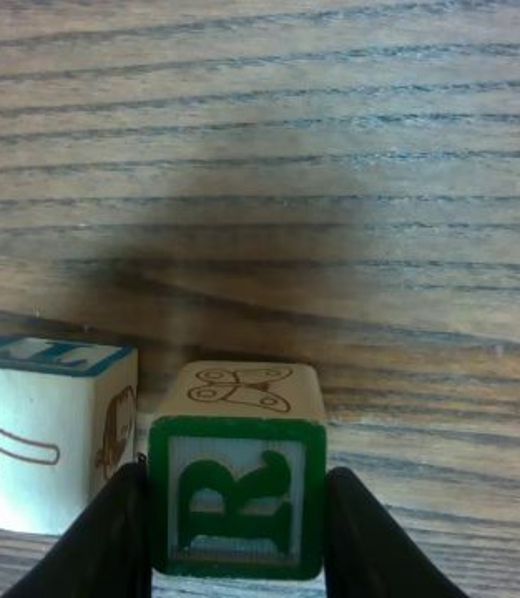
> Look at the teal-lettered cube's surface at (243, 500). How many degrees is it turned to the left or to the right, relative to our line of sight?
Left by 2 degrees
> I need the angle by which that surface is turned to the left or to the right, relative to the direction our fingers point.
Left by 1 degree
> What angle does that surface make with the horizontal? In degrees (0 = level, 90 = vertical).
7 degrees
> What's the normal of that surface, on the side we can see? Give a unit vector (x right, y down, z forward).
x=-0.01, y=0.00, z=-1.00
